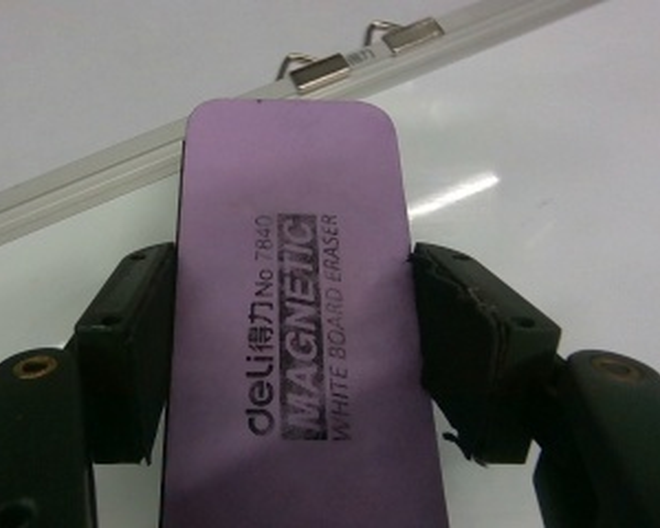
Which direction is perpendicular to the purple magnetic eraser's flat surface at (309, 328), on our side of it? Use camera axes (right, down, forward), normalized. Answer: [0.18, -0.40, -0.90]
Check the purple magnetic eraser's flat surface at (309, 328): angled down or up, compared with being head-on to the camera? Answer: up
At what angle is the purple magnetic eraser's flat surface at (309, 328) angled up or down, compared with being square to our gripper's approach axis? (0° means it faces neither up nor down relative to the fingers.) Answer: up by 41 degrees
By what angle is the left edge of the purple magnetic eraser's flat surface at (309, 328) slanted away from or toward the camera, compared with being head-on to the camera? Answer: toward by 9 degrees
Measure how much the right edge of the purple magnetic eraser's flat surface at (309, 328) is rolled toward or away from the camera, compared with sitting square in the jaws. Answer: away by 2 degrees
